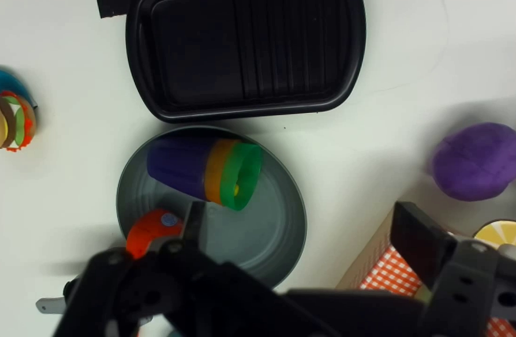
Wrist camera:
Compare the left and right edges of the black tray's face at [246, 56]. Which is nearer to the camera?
the right edge
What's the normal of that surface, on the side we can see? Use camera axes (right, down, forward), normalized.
[-0.16, 0.29, -0.94]
